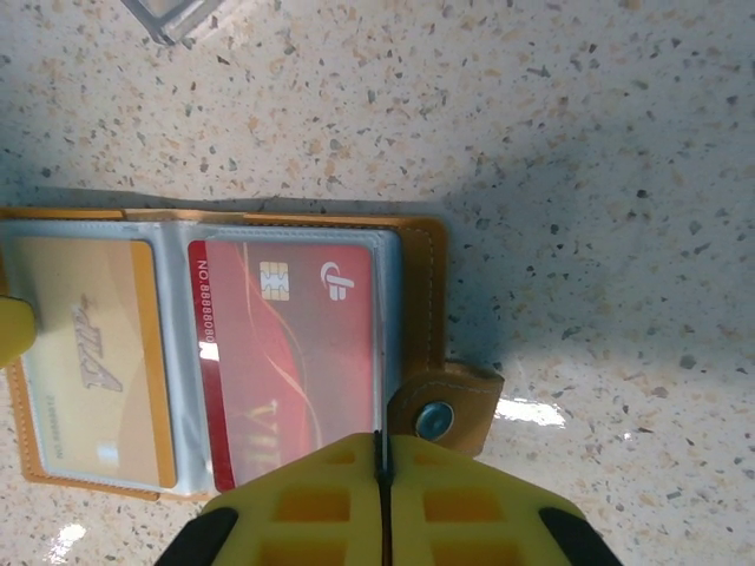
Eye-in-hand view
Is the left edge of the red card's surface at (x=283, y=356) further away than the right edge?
yes
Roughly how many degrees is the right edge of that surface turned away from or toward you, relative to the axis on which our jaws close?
toward me by 14°
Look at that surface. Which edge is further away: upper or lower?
the lower edge
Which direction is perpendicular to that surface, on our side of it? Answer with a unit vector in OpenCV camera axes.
[-0.25, 0.22, -0.94]
